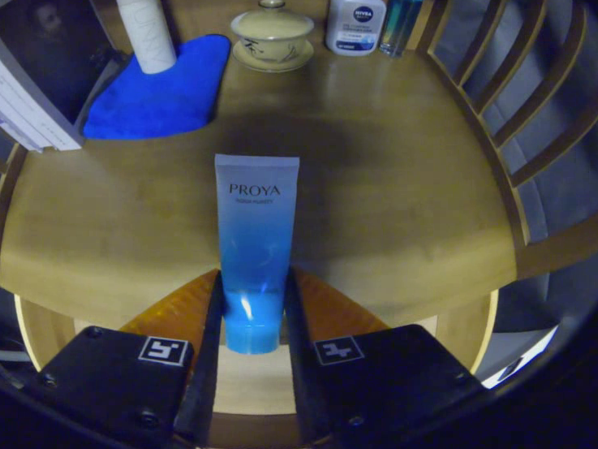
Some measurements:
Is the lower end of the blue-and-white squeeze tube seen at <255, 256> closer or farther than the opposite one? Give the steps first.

Ends: lower <251, 354>; upper <259, 155>
Axis, upper to lower (right, down, forward): x=-0.05, y=0.97, z=0.22
Result: farther

